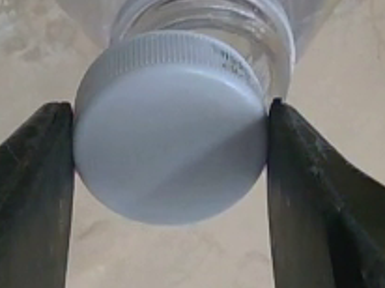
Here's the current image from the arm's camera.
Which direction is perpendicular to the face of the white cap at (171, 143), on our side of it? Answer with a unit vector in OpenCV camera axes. (0.09, 0.58, -0.81)
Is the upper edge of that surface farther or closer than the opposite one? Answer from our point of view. Closer
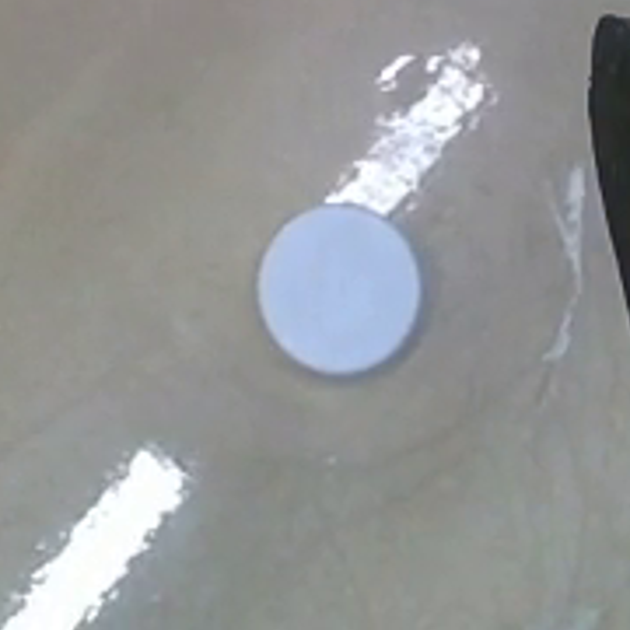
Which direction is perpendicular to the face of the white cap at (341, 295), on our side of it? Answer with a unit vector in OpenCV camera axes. (-0.14, -0.08, -0.99)
